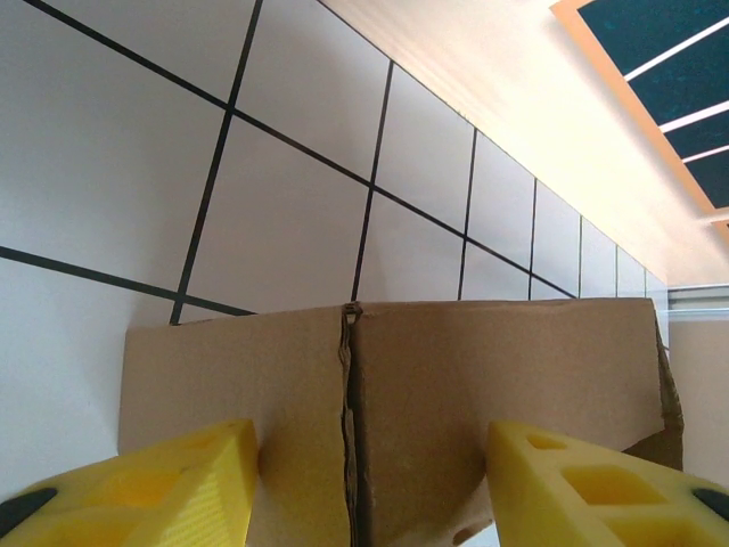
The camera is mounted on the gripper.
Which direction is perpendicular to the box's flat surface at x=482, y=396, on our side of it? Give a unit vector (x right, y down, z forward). (0.64, -0.18, -0.75)
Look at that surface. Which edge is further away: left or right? the right edge
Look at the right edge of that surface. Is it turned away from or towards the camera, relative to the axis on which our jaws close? away from the camera
